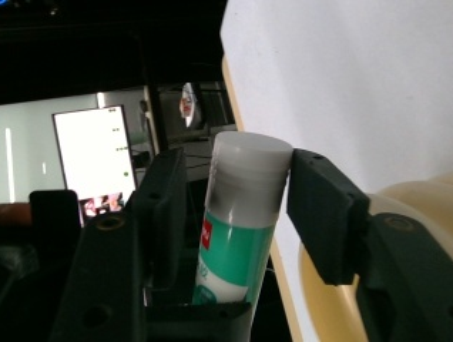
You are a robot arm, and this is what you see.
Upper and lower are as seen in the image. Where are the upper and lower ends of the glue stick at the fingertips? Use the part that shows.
259,134 and 221,310
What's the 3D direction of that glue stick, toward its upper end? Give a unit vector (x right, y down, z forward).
(0.19, -0.97, -0.16)
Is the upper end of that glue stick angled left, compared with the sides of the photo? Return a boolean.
False
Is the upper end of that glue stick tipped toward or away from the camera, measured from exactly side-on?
Toward
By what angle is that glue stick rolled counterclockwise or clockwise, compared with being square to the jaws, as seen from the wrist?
11° clockwise
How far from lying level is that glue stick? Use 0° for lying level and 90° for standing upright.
18°
